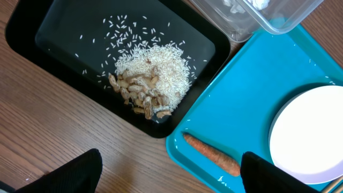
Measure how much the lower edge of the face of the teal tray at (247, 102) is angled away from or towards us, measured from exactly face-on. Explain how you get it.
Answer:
Normal (right, down, forward): [0.04, 0.21, -0.98]
Result: 16° away
